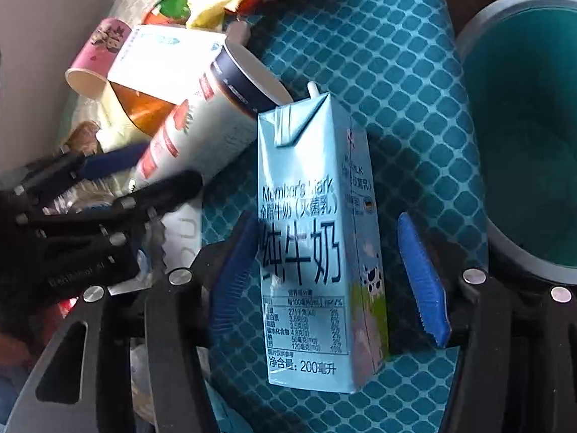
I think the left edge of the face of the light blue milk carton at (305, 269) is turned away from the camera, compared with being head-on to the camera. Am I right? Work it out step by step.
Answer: Normal (right, down, forward): (-0.50, -0.09, -0.86)
Result: Yep
